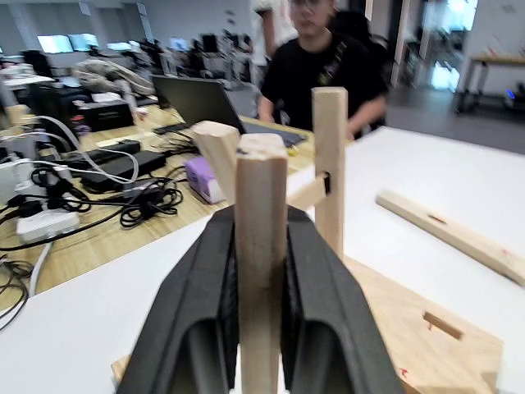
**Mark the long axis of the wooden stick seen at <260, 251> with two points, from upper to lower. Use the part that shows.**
<263, 134> and <257, 393>

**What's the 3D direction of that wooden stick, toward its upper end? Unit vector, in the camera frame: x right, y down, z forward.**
[0.02, -0.96, -0.29]

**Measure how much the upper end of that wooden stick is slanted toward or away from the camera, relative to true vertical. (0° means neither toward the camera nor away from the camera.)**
Away by 13 degrees

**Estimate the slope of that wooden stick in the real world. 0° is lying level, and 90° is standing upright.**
76 degrees

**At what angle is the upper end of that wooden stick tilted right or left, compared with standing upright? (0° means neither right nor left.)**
Right by 4 degrees

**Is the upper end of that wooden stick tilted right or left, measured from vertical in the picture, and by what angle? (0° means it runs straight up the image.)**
Right by 1 degree

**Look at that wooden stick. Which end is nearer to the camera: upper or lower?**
Upper

